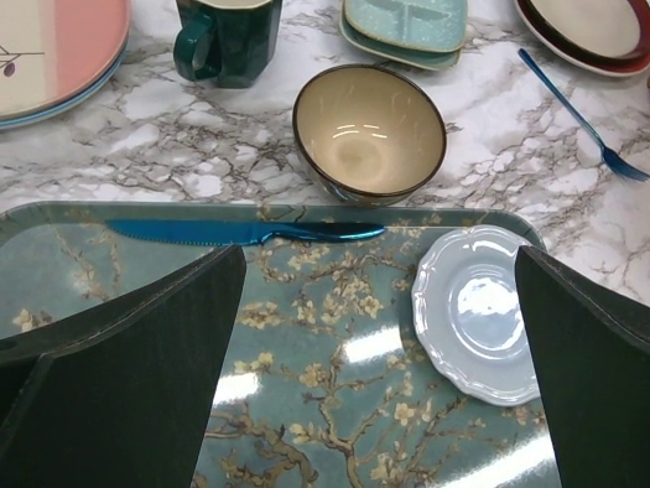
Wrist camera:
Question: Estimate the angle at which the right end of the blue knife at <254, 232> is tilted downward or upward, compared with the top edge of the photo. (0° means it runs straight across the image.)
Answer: 0 degrees.

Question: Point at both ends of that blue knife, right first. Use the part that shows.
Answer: <384, 232> and <105, 231>

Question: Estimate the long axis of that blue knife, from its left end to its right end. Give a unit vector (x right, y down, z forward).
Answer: x=0.99, y=0.00, z=0.15

